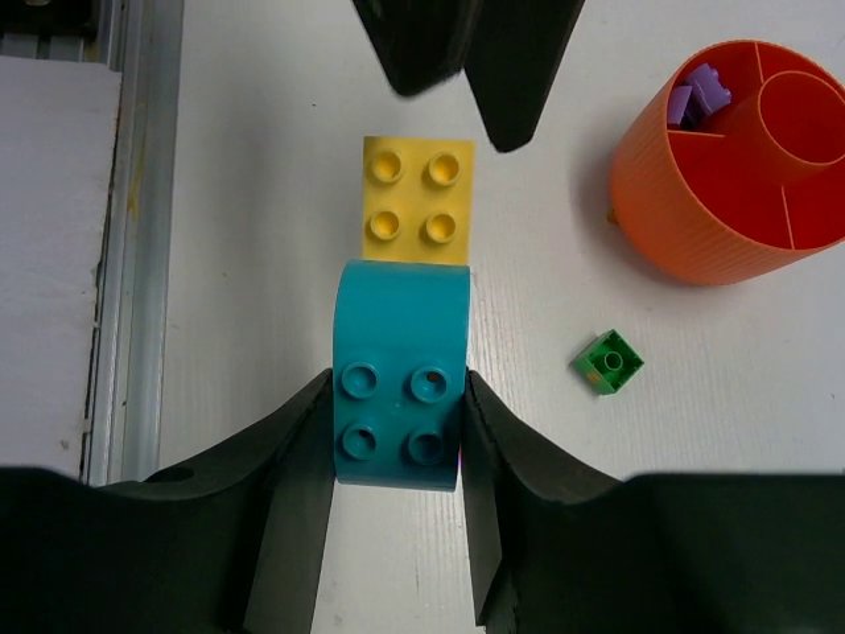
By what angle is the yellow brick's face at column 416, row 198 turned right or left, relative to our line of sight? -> 2 degrees left
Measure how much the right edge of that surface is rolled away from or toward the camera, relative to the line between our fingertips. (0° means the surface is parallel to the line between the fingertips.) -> 2 degrees toward the camera
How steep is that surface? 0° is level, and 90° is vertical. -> 27 degrees
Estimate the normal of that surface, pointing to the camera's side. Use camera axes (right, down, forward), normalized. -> (-0.03, 0.19, -0.98)
